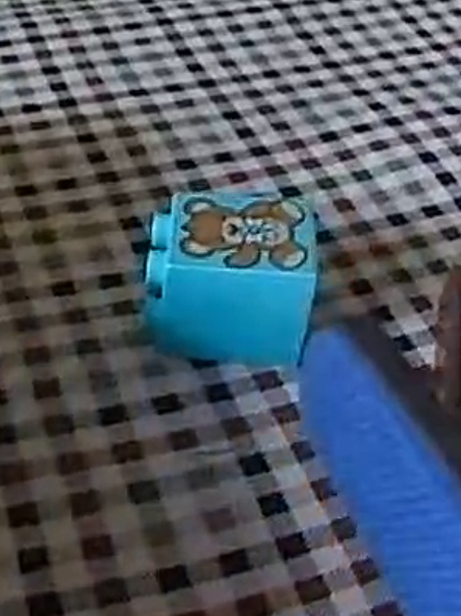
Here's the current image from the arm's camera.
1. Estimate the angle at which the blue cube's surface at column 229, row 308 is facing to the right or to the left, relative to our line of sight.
3 deg left
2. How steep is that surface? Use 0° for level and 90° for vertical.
88 deg
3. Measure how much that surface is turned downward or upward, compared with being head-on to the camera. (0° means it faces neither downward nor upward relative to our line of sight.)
41 deg down
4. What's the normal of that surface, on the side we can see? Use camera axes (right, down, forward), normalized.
(-0.04, 0.65, -0.76)
